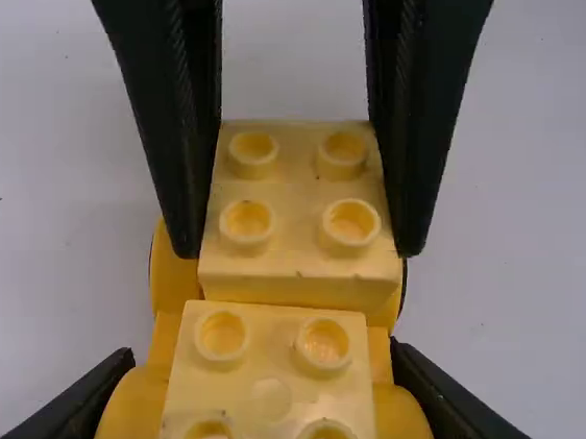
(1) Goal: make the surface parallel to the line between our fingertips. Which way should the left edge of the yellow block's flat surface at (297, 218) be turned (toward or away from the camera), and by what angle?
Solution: Turn it 1 degree toward the camera
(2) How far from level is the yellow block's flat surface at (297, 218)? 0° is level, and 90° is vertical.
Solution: 7 degrees
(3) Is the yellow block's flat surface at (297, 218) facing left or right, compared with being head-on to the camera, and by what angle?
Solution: 3 degrees right
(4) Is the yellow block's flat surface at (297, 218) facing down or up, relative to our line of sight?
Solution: Up
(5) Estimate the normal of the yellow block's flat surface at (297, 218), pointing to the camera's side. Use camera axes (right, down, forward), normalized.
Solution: x=0.04, y=-0.53, z=-0.85
